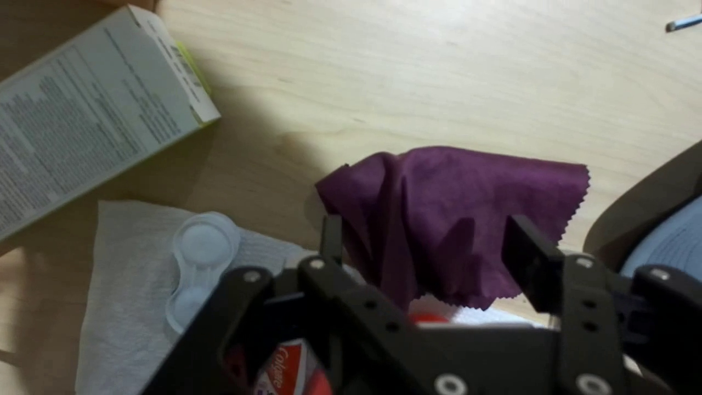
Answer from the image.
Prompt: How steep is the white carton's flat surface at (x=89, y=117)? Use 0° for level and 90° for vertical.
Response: 1°

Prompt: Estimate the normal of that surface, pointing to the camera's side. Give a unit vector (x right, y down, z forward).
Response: (0.04, 0.28, -0.96)

